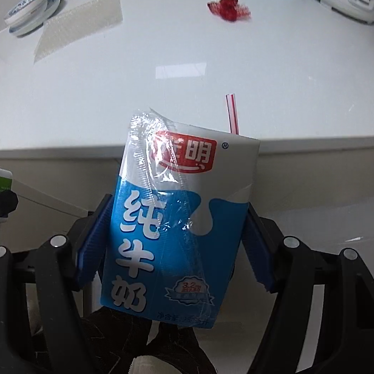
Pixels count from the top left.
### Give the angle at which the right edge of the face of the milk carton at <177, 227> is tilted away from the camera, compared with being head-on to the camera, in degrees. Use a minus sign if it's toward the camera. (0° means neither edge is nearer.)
-4

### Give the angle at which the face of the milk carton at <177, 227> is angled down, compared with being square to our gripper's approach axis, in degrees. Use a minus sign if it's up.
-25

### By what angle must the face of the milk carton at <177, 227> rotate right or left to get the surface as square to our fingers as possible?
turn it right by 4°

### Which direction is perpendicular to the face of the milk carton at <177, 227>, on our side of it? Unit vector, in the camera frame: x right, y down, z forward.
[-0.02, 0.02, -1.00]

